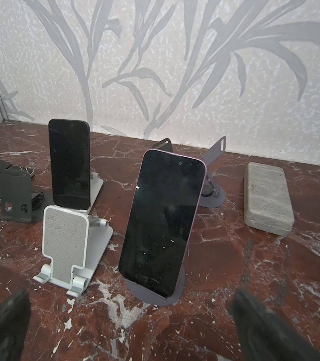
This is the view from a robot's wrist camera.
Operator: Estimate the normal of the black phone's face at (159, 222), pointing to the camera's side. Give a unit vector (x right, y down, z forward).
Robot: (-0.22, 0.00, -0.97)
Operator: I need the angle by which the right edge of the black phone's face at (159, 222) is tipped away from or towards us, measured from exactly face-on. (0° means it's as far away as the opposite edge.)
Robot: Towards by 13 degrees.
